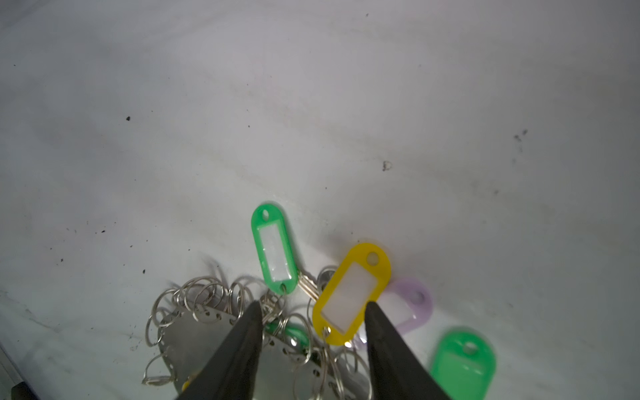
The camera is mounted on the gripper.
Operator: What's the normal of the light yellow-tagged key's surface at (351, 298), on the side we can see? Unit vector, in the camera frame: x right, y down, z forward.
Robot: x=-0.13, y=0.02, z=-0.99
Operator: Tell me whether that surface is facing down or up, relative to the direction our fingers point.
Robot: Up
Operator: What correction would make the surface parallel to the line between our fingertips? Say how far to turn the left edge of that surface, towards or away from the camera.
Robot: Turn it towards the camera by 10 degrees
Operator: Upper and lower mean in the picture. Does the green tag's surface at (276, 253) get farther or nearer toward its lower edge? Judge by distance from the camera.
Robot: Farther
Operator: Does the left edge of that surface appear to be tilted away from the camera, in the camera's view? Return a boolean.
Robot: True
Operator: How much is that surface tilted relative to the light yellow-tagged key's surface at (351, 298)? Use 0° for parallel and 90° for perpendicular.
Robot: 13 degrees
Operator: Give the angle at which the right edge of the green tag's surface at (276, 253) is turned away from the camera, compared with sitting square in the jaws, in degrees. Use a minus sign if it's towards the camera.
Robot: -23
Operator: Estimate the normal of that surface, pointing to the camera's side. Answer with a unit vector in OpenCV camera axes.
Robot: x=-0.34, y=0.10, z=-0.94
